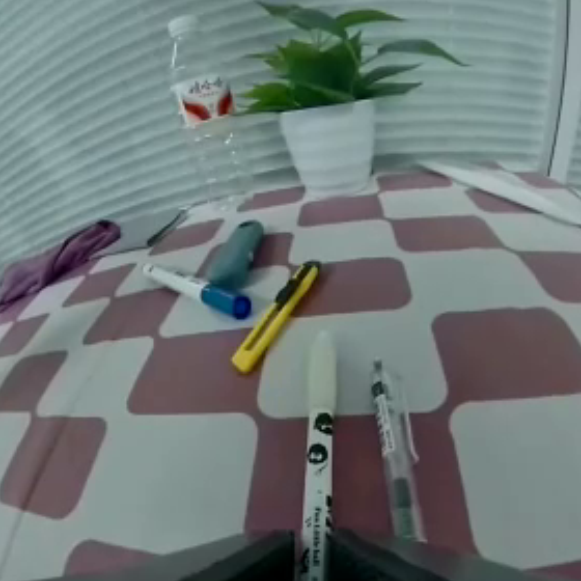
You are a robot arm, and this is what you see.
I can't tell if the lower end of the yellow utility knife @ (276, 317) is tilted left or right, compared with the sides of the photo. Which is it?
Left.
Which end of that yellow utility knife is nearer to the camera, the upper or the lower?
The lower end.
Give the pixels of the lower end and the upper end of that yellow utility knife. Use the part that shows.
(238, 372) and (316, 262)
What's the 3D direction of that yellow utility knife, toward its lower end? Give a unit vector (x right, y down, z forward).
[-0.47, 0.64, -0.61]
